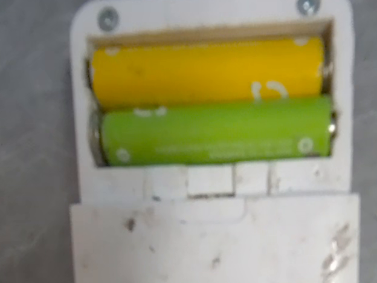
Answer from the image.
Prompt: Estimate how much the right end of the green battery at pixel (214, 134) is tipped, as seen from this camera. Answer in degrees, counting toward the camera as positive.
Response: 7

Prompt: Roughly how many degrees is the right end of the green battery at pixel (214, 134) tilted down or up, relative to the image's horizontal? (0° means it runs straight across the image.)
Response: up by 4°

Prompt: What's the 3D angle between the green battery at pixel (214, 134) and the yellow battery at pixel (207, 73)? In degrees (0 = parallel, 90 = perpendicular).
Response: 2°

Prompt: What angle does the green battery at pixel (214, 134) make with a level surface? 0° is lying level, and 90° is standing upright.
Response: 4°

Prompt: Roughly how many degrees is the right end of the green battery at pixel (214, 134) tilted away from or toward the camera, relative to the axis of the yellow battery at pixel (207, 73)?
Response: 0°

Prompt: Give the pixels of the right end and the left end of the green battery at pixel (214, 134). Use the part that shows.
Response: (334, 126) and (93, 142)

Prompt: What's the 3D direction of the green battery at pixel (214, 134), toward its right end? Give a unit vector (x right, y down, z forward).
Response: (0.98, -0.07, -0.18)

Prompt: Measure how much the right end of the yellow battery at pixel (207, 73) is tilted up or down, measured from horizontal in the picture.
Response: up by 2°

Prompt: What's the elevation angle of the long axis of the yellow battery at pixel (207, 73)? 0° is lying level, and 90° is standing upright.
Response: 4°

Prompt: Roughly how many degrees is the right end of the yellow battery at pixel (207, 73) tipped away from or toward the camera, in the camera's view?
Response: toward by 8°

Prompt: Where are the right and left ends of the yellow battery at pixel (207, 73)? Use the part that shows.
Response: (324, 68) and (89, 78)

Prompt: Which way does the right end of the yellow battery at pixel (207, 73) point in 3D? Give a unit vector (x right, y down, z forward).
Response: (0.98, -0.04, -0.18)

